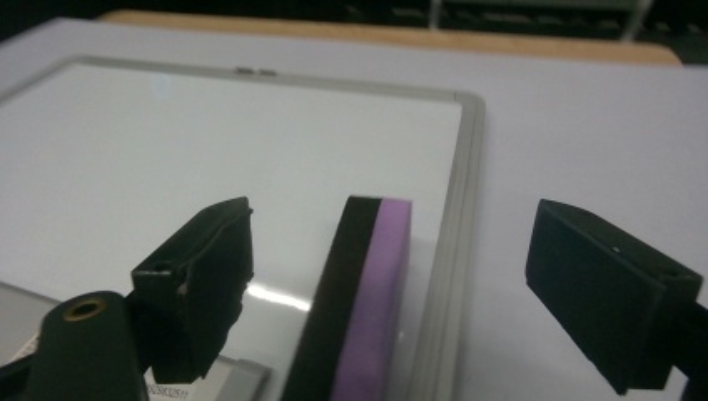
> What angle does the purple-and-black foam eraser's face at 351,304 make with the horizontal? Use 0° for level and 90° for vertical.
1°
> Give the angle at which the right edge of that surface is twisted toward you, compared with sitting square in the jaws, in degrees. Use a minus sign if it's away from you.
4
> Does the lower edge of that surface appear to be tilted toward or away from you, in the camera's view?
Toward
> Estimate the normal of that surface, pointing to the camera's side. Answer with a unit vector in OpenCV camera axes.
x=-0.07, y=-0.70, z=-0.72
